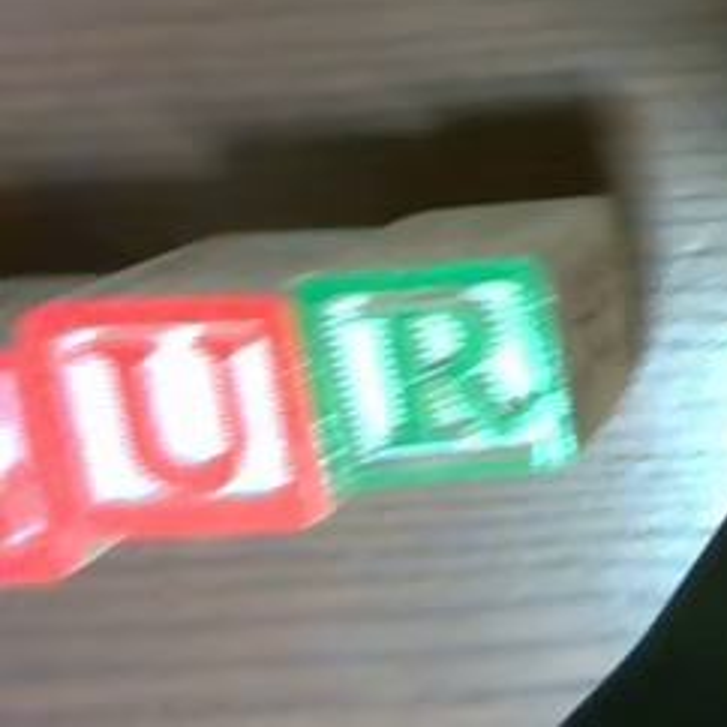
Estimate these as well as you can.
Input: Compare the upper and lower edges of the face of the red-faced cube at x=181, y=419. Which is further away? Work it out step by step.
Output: Normal (right, down, forward): (-0.43, 0.37, -0.82)
Result: the lower edge
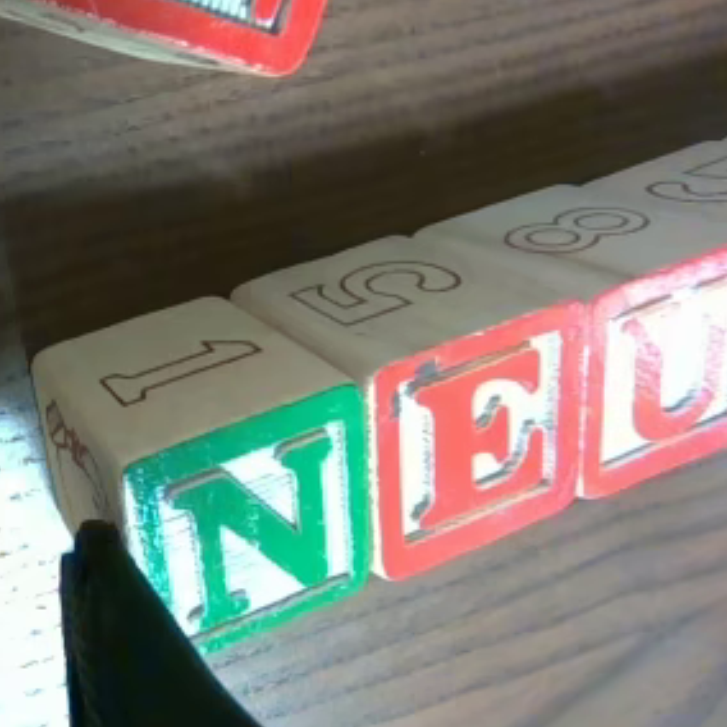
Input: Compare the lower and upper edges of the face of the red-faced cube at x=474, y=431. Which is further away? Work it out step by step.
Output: Normal (right, down, forward): (0.61, 0.33, -0.72)
Result: the lower edge
